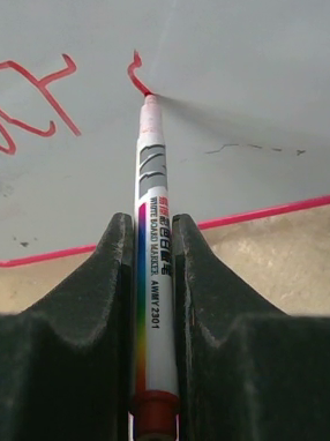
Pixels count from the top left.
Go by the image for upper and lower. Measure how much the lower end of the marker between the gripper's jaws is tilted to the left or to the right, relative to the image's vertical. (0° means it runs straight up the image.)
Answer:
Right by 1°
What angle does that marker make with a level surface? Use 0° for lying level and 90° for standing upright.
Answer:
33°
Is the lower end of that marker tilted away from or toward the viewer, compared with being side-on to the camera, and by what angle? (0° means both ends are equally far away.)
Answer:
Toward by 55°
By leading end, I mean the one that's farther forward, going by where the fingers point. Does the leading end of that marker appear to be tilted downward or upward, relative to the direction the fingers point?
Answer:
Down
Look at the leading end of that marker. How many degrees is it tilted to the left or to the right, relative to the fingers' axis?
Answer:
Left by 1°
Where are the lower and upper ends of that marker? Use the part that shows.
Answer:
(155, 440) and (151, 95)
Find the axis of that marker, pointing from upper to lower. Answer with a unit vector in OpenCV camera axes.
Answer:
(0.03, 0.61, -0.79)
